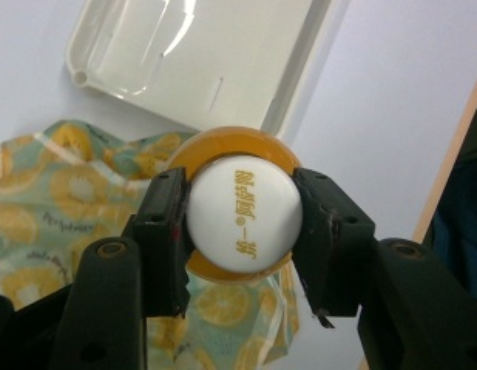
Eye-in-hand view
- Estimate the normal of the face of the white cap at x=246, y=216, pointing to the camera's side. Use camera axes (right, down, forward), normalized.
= (0.04, -0.02, -1.00)
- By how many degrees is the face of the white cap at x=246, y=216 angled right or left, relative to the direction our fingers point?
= 3 degrees left.
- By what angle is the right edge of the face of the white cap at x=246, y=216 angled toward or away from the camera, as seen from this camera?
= 4 degrees away.
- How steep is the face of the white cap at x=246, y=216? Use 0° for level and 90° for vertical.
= 2 degrees.
